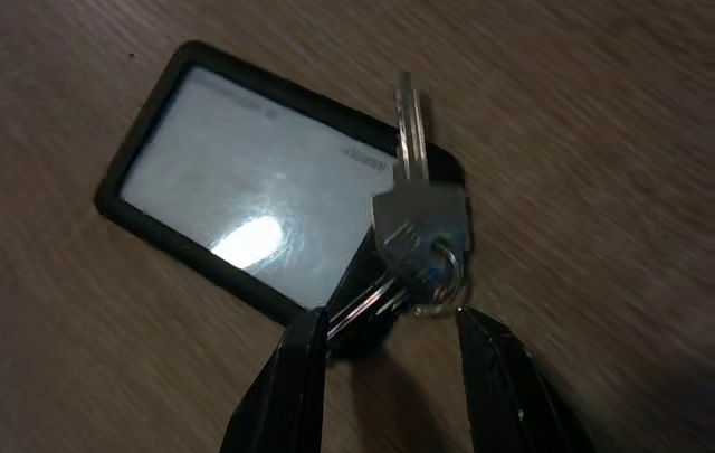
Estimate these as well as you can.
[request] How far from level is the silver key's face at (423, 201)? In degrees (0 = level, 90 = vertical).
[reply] 8 degrees
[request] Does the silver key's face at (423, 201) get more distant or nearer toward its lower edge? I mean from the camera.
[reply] nearer
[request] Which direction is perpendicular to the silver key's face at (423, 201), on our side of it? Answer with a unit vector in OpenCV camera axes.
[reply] [-0.11, -0.29, -0.95]
